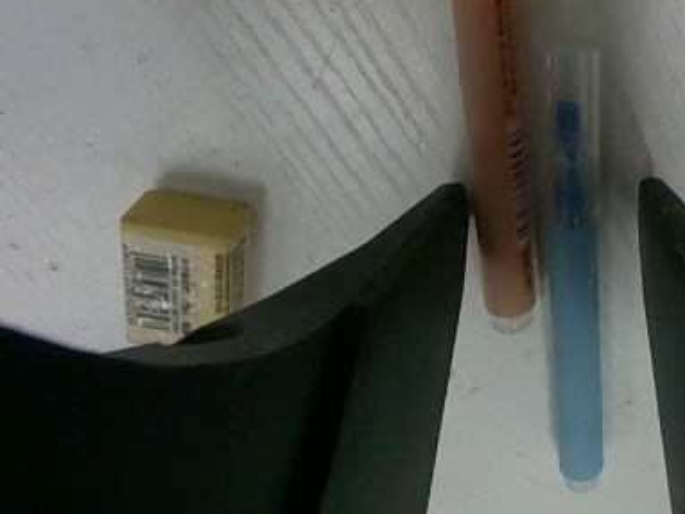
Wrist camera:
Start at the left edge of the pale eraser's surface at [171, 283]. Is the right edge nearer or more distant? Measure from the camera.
Nearer.
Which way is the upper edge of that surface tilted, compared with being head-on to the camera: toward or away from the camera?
Toward.
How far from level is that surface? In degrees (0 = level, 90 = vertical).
1°.
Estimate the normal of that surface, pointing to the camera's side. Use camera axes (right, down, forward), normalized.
(-0.25, 0.59, -0.77)
